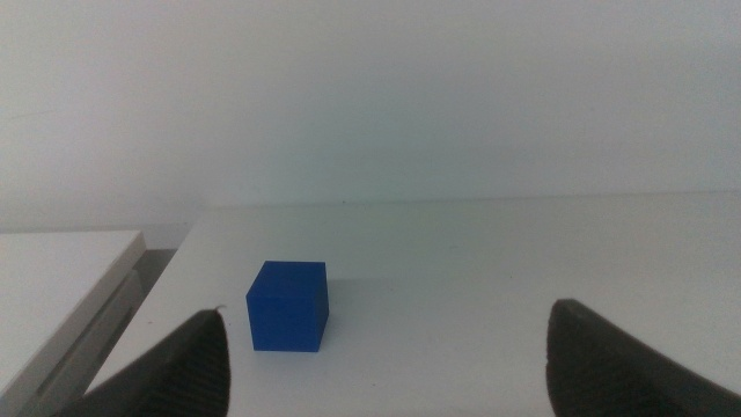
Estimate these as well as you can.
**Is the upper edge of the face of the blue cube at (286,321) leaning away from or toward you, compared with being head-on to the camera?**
Toward

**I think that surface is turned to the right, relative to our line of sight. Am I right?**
Nope

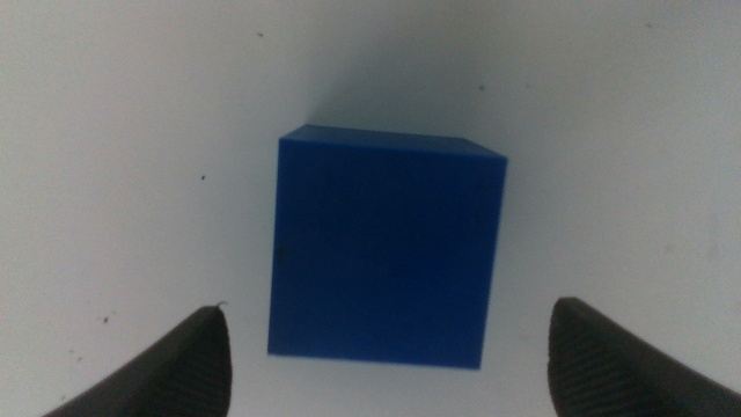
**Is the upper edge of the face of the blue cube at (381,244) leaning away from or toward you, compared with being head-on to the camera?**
Toward

